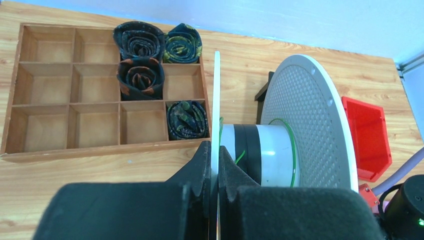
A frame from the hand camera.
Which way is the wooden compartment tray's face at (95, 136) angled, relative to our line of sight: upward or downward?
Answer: Upward.
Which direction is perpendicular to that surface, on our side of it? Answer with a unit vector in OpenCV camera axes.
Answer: (0.23, -0.33, -0.92)
